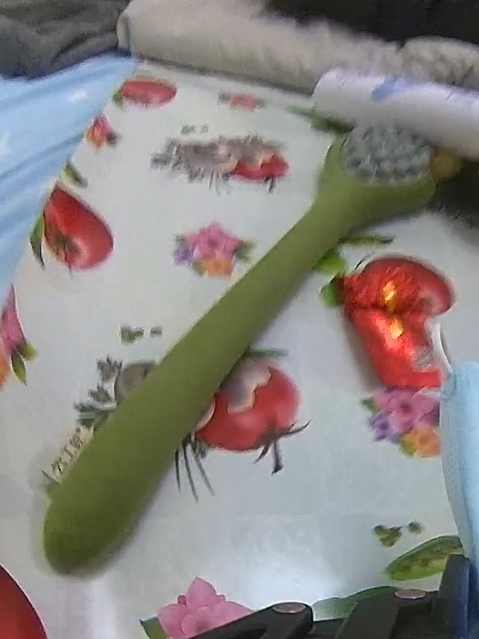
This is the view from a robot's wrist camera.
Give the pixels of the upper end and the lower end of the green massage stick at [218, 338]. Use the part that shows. [416, 134] and [59, 572]
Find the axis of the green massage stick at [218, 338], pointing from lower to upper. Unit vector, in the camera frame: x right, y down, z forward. [0.49, -0.57, 0.66]
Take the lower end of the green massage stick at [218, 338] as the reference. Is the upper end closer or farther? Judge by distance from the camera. farther
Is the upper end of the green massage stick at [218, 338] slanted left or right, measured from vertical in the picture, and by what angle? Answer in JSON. {"direction": "right", "degrees": 39}
